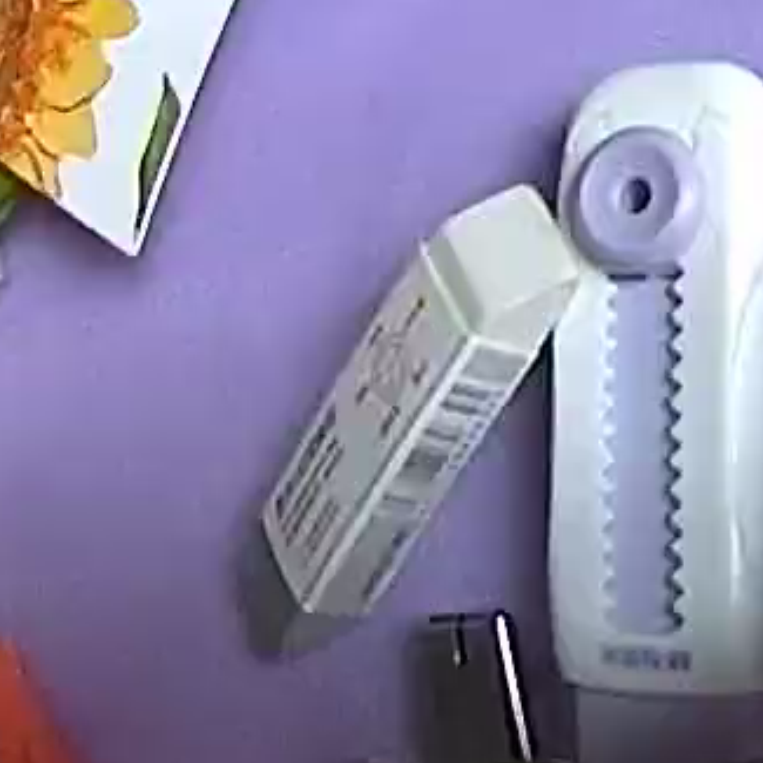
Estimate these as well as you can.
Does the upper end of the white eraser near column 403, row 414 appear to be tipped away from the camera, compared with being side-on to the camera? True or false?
False
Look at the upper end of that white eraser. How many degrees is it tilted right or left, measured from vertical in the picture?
Right by 32°
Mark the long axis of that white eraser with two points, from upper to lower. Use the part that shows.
column 545, row 197 and column 273, row 635
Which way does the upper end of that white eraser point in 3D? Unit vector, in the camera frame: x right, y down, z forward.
x=0.49, y=-0.73, z=-0.47
